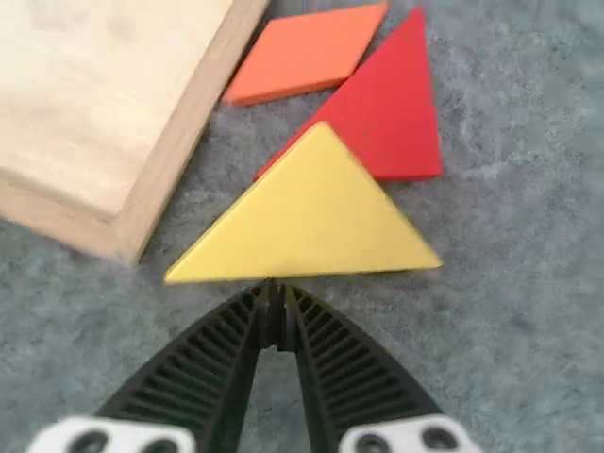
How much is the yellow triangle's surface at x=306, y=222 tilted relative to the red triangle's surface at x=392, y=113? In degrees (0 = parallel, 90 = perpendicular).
13°
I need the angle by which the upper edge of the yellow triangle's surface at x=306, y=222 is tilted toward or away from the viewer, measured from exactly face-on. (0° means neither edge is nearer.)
5° toward
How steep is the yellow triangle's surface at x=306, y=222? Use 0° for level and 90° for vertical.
12°
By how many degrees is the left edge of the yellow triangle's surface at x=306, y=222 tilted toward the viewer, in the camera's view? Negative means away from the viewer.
12
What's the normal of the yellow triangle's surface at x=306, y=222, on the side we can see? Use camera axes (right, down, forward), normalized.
x=0.19, y=0.10, z=-0.98
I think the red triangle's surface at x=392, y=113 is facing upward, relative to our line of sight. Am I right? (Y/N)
Y
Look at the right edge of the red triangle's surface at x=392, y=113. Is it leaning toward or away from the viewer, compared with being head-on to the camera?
away
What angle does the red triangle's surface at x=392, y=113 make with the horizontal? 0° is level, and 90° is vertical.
3°
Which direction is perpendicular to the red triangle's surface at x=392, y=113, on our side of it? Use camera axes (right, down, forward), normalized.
x=0.21, y=-0.13, z=-0.97
